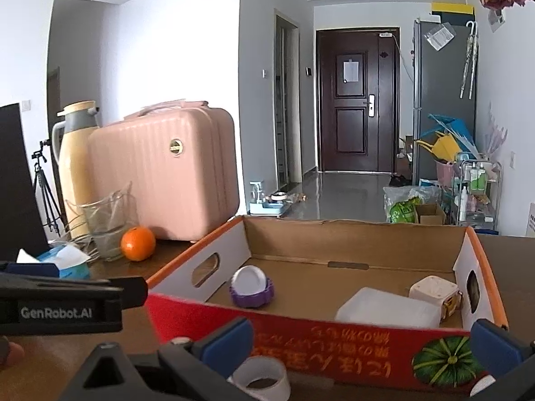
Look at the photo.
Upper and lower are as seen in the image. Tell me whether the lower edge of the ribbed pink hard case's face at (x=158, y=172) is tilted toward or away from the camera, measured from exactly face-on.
Away.

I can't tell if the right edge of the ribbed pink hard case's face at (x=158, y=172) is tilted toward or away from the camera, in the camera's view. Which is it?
Toward.

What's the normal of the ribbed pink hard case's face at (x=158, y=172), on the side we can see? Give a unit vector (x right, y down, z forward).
[-0.33, 0.29, -0.90]

